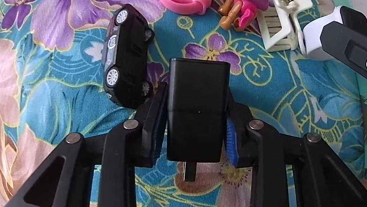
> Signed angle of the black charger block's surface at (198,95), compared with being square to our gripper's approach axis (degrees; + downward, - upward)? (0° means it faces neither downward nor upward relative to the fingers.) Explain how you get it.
Normal (right, down, forward): [0.04, 0.13, -0.99]
Fingers: [0.02, -0.57, 0.82]
Result: -27
